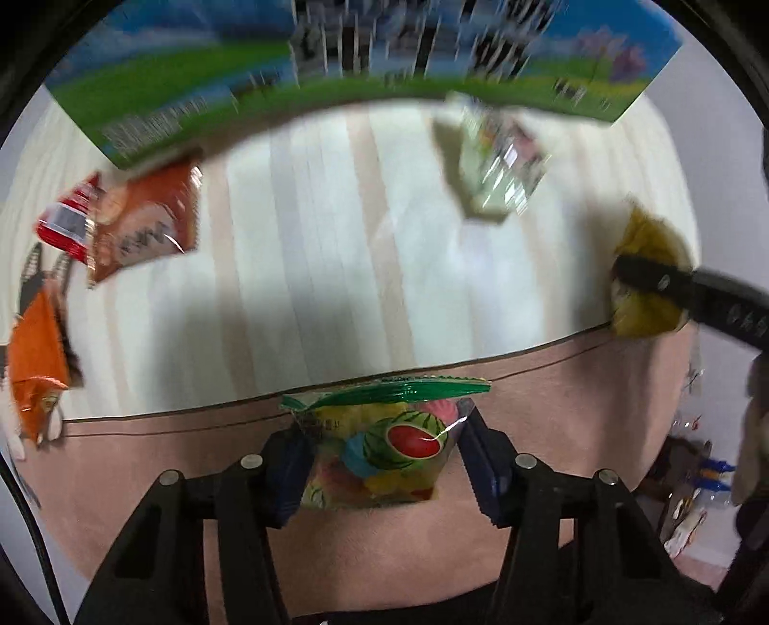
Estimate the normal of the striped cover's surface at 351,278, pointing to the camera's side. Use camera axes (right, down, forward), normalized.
x=0.08, y=-0.02, z=-1.00

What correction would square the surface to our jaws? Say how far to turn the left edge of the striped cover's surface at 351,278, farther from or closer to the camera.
turn it farther from the camera by 4 degrees

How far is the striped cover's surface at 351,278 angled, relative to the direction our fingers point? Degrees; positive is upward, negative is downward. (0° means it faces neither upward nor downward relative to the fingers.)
14

